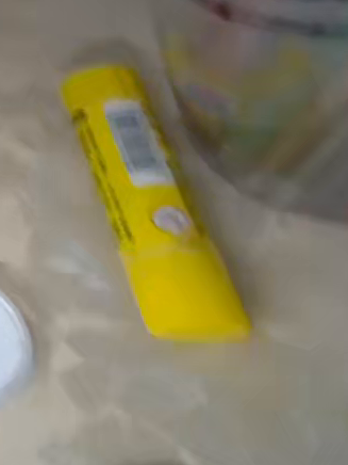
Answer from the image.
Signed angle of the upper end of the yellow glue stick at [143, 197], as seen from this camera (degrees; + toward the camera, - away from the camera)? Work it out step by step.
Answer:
Ends: upper [88, 68]; lower [204, 340]
Axis, lower to upper (right, down, forward): (-0.24, -0.93, 0.26)
Result: -17
